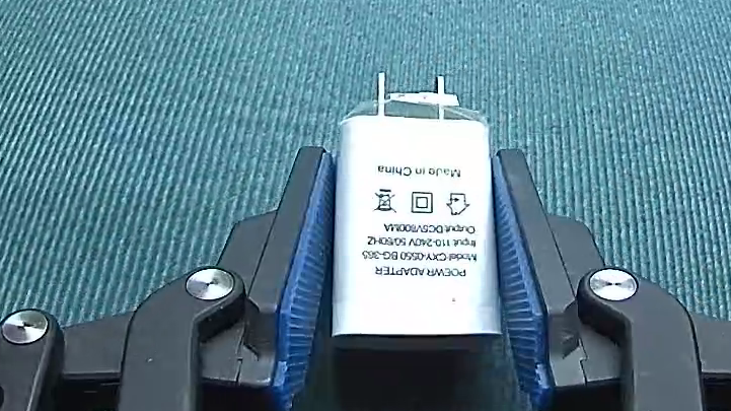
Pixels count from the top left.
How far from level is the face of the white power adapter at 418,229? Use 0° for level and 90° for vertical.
5 degrees
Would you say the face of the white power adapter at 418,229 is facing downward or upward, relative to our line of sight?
Up
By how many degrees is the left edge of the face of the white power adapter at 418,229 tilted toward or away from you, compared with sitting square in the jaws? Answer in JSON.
{"direction": "toward", "degrees": 4}
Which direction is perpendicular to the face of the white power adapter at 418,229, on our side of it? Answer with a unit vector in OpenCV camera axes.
(0.03, -0.32, -0.95)
